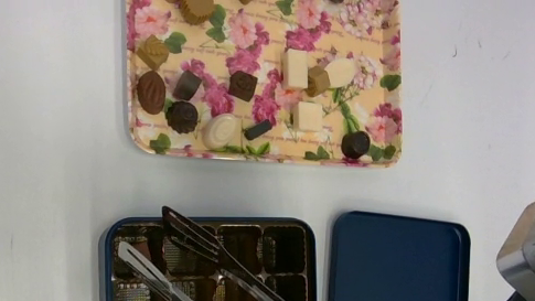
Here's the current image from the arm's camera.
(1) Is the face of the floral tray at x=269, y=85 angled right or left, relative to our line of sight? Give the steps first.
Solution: Normal (right, down, forward): (0.46, -0.24, -0.85)
Result: right
